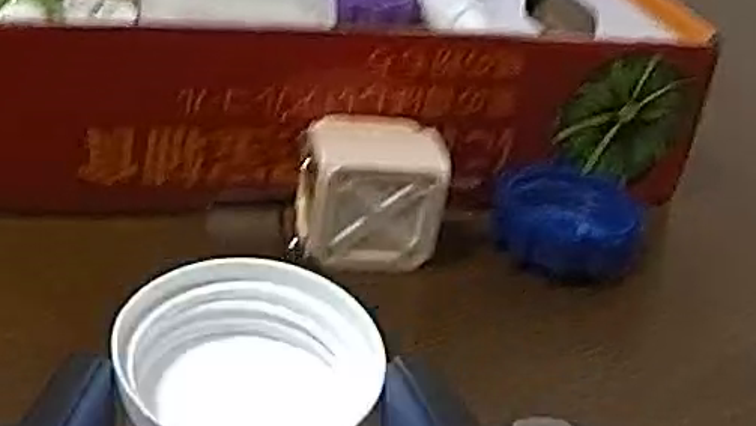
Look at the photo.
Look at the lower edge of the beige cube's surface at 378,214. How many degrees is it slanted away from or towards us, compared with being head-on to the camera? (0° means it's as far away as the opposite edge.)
31° away from us
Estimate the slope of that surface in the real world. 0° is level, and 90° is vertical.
90°
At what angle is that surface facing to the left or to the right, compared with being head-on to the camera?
14° to the right
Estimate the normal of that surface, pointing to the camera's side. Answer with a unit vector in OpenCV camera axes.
(0.21, 0.50, -0.84)
